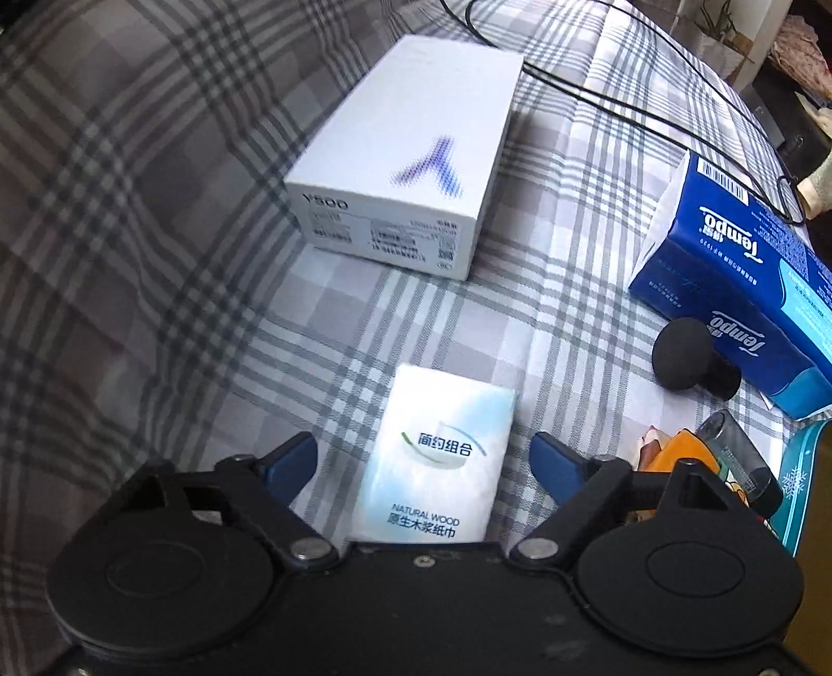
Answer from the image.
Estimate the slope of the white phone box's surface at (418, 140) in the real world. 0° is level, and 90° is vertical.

1 degree

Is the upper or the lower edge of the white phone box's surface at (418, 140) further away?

The upper edge

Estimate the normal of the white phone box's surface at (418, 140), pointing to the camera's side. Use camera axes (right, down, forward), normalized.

(-0.01, -0.38, -0.92)

